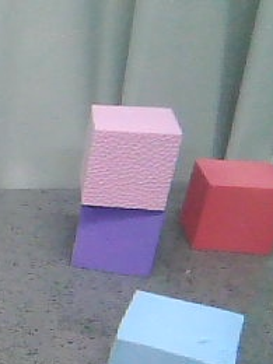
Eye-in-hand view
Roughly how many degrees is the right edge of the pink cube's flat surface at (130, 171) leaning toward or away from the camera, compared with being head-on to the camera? 3 deg away from the camera.
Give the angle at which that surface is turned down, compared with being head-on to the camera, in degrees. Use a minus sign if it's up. 22
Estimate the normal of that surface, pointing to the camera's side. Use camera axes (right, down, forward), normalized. [0.05, 0.38, -0.92]
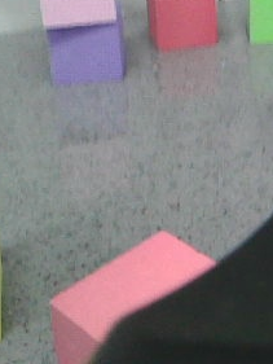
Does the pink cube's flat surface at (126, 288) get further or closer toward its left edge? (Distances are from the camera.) Further.
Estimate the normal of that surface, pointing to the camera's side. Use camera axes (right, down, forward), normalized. [-0.11, -0.83, -0.55]
